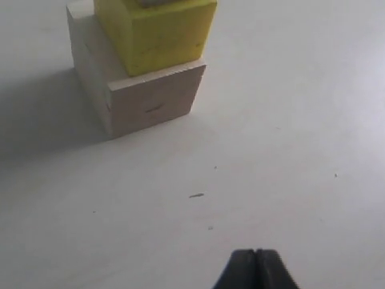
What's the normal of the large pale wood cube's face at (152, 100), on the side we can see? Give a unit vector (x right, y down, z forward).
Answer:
x=0.46, y=0.83, z=-0.31
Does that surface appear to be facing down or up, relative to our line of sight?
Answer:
down
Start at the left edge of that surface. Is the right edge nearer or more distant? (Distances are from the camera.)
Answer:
more distant
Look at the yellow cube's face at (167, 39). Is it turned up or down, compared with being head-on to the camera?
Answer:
down
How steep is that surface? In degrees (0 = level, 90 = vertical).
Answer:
89°
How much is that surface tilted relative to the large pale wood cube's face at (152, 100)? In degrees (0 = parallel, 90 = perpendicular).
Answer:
2°
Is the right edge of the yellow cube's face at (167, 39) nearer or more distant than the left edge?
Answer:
more distant
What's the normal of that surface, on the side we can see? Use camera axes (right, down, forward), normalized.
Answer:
x=0.44, y=0.83, z=-0.34
